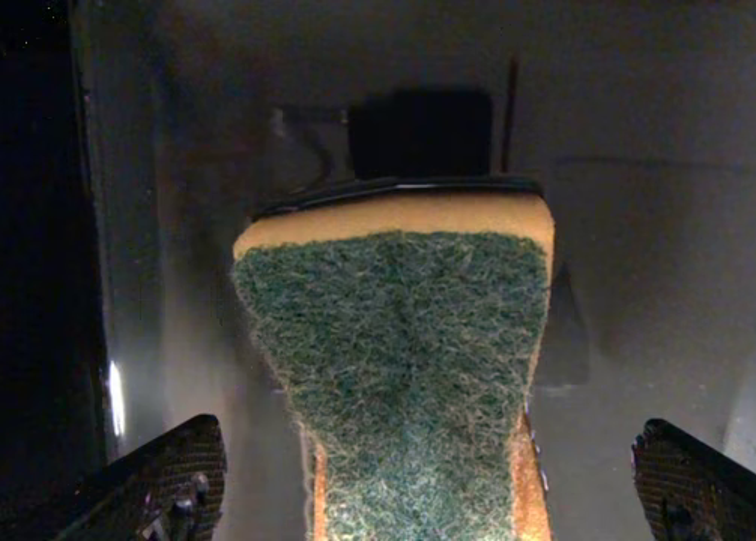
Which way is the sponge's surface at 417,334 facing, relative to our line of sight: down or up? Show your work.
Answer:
Normal (right, down, forward): x=-0.15, y=0.32, z=-0.94
Result: Down.
